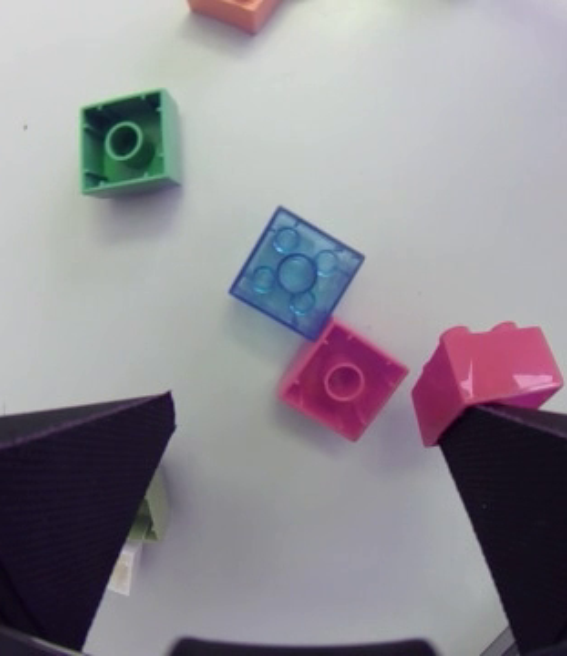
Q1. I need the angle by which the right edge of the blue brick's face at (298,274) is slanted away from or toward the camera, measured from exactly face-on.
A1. Away by 4 deg

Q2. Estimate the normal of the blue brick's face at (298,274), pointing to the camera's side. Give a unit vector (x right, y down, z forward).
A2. x=0.04, y=0.15, z=-0.99

